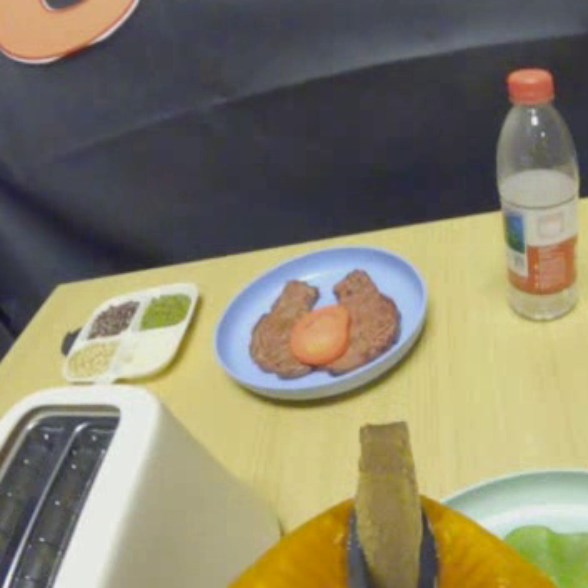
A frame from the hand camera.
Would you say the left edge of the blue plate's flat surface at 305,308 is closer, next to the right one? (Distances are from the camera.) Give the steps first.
Normal (right, down, forward): [-0.33, -0.76, -0.56]
Result: no

